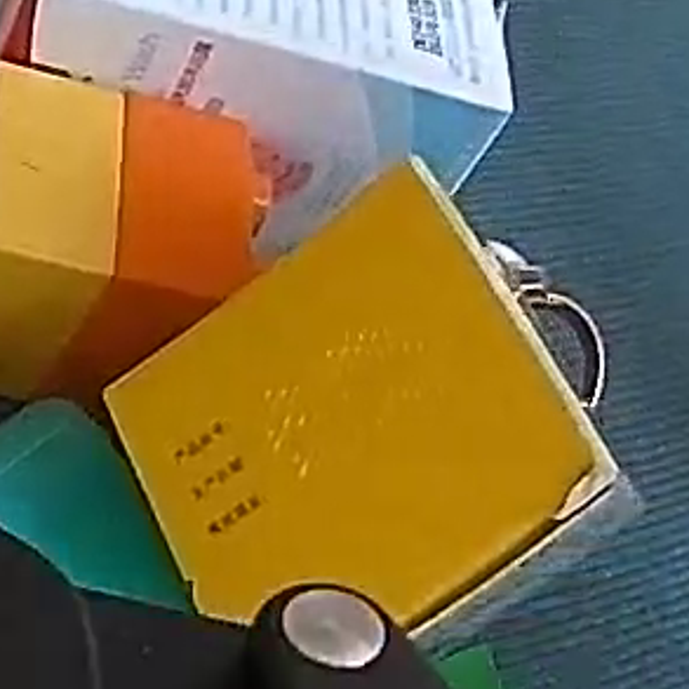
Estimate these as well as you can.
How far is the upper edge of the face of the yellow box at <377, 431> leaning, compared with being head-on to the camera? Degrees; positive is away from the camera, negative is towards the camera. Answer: 8
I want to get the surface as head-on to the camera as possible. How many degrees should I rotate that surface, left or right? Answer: Turn it right by 15°.
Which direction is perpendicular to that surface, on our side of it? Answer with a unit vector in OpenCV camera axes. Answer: [-0.29, -0.18, -0.94]
